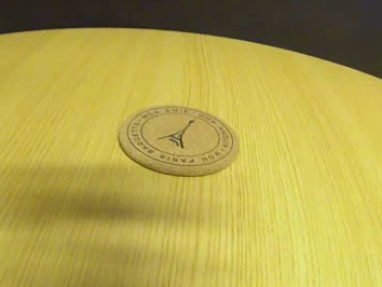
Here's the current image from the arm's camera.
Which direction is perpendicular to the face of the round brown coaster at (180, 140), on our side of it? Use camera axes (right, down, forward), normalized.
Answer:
(0.14, -0.78, -0.61)
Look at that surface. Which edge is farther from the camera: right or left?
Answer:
right
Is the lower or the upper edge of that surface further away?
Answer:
upper
